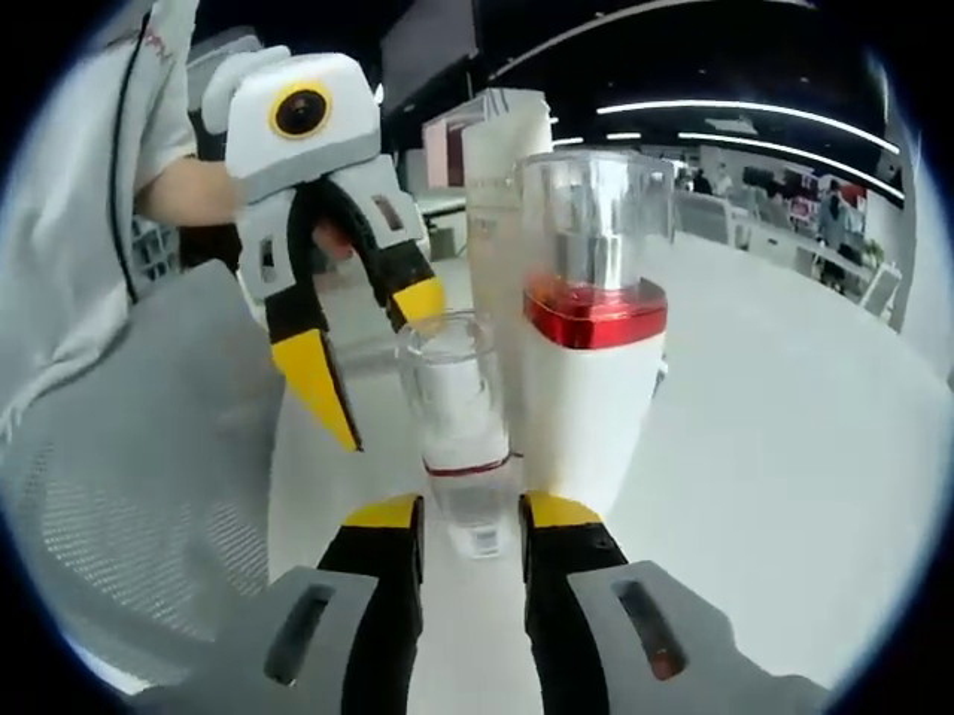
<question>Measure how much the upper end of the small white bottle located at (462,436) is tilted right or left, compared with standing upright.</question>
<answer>1° right</answer>
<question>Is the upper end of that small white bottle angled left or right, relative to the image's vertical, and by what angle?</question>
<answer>10° left</answer>
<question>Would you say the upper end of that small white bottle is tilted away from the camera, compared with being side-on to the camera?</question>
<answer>no</answer>
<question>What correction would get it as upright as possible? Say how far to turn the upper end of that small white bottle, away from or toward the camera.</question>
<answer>turn it 11° toward the camera</answer>
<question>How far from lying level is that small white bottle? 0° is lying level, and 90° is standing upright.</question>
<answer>79°</answer>
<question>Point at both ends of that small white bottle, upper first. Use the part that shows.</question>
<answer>(441,314) and (484,557)</answer>
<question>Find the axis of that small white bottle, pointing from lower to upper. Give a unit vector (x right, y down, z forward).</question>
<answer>(-0.12, -0.93, -0.35)</answer>
